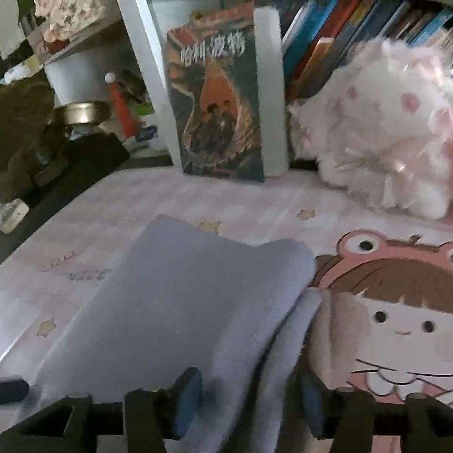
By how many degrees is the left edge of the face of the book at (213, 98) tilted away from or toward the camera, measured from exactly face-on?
48° away.
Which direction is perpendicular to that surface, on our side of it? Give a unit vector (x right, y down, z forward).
[-0.71, 0.32, -0.62]
